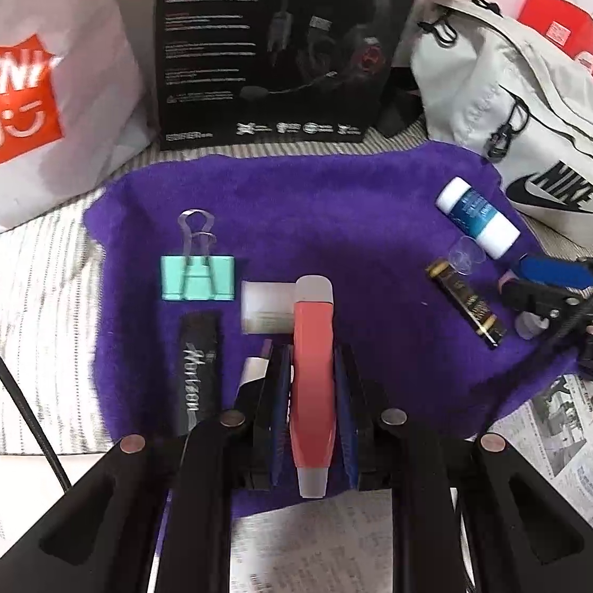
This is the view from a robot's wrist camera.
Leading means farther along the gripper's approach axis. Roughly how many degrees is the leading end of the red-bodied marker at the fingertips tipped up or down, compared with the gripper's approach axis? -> 46° up
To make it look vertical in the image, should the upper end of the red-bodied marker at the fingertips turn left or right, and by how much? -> turn it 1° left
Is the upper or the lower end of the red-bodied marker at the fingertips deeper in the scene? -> upper
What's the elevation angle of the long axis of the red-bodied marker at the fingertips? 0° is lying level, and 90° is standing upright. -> 4°
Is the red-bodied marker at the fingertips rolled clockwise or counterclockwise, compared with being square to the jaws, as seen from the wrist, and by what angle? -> 1° clockwise
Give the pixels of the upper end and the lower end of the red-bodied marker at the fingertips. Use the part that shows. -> (315, 275) and (312, 498)
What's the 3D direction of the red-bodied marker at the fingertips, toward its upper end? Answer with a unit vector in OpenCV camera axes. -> (0.03, -0.91, 0.41)
